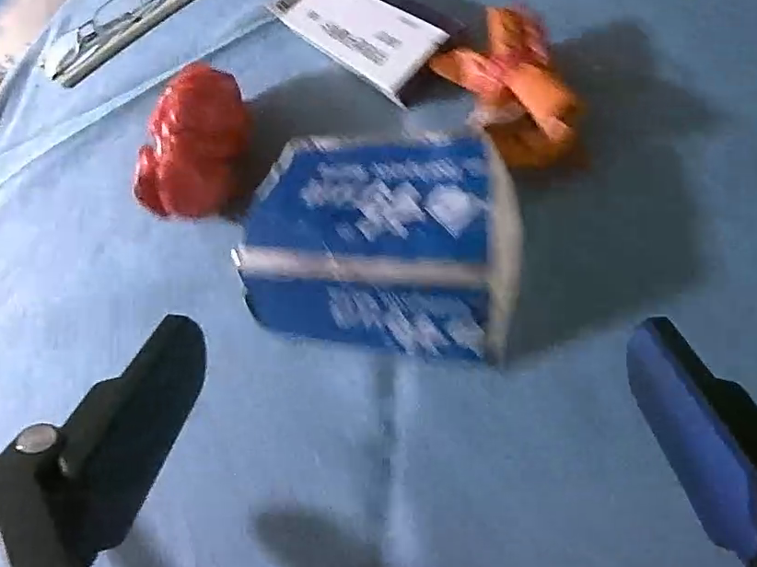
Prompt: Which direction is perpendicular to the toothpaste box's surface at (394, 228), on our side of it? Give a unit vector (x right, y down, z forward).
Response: [-0.34, -0.38, -0.86]

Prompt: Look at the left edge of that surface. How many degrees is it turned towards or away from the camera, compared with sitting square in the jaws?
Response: 17 deg away

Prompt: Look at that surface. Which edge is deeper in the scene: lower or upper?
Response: Upper

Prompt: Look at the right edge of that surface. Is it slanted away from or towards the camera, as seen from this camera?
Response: Towards

